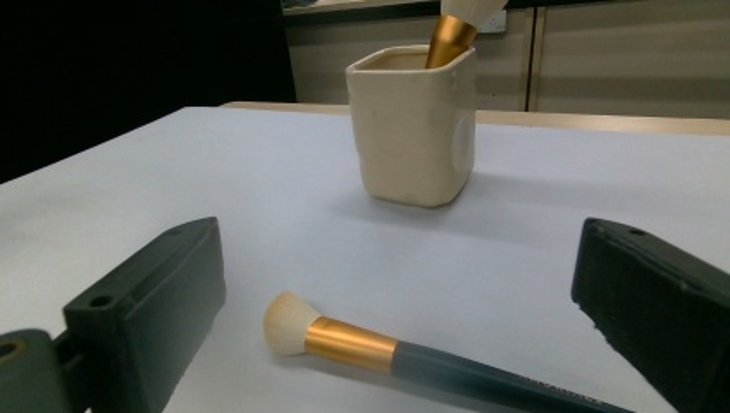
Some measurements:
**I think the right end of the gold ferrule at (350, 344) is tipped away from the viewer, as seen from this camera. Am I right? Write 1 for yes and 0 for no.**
0

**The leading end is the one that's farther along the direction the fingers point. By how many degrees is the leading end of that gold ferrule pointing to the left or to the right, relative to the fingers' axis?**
Left by 67 degrees.

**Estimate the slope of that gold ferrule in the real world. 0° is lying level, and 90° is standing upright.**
2 degrees.

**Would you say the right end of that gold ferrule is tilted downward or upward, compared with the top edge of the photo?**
Down.

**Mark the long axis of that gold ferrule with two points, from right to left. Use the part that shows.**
(393, 357) and (307, 331)

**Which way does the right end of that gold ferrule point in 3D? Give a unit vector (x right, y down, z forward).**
(0.92, 0.14, -0.36)

